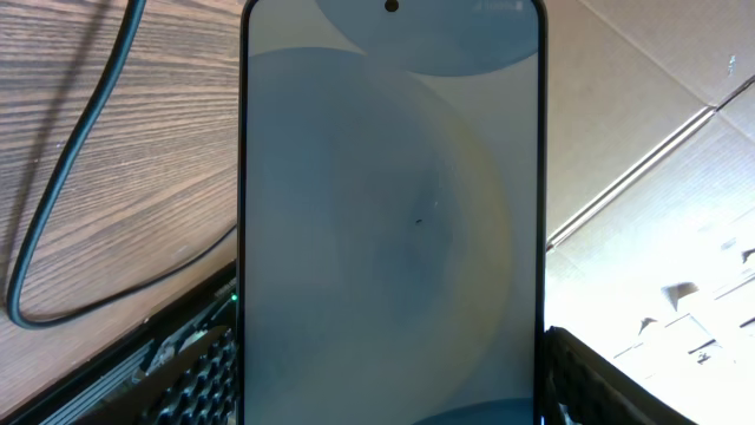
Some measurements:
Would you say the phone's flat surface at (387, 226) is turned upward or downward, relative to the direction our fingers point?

up

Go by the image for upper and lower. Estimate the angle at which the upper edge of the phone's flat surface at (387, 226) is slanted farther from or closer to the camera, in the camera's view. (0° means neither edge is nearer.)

6° closer

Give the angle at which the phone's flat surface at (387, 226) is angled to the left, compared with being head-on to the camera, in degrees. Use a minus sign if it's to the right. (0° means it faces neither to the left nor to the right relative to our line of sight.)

1

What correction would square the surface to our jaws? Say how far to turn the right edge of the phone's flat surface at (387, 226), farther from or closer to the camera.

turn it 2° farther from the camera

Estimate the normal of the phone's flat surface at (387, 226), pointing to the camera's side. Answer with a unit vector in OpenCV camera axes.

(-0.04, 0.07, -1.00)

